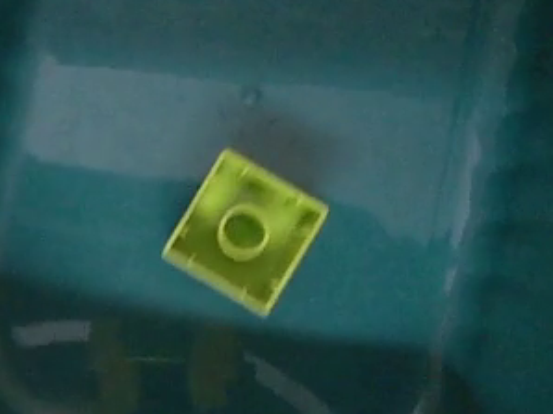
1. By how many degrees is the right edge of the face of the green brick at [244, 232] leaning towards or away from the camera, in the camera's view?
3 deg away from the camera
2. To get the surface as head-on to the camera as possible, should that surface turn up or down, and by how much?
0 deg
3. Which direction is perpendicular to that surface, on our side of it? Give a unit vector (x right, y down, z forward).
x=0.09, y=-0.04, z=-0.99
